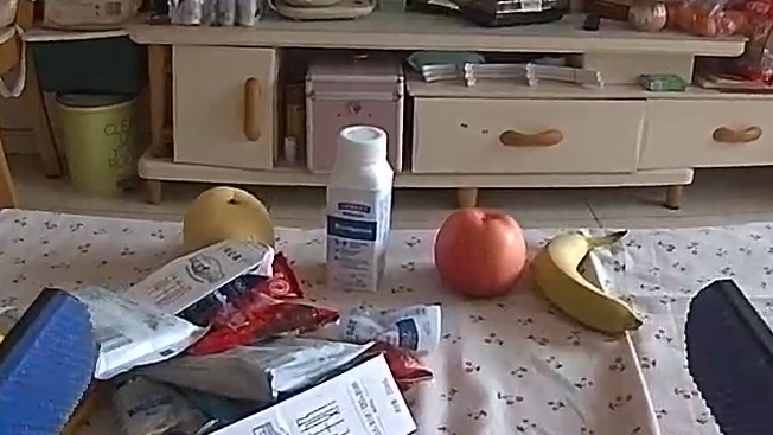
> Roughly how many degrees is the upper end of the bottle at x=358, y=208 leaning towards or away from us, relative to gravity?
away by 6 degrees
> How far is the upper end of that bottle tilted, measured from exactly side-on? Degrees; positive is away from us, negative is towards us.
-22
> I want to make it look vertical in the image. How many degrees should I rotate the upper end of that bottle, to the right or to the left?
turn it left by 3 degrees
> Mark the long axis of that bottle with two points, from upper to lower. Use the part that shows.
x=363, y=125 and x=353, y=291
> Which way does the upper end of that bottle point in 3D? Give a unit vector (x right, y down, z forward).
x=0.07, y=-0.93, z=-0.37
